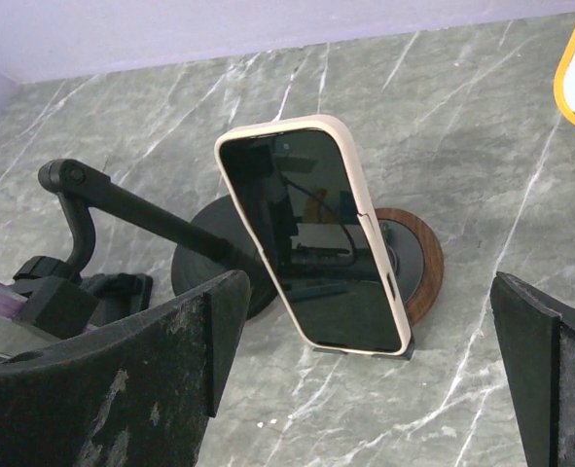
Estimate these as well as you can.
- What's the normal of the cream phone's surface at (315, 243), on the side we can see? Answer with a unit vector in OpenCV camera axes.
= (-0.47, 0.56, -0.68)
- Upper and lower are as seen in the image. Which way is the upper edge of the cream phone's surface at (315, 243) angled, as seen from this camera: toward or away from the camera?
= Toward.
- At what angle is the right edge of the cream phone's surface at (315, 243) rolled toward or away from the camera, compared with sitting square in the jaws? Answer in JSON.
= {"direction": "toward", "degrees": 17}
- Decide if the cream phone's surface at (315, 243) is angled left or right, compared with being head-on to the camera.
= Left.
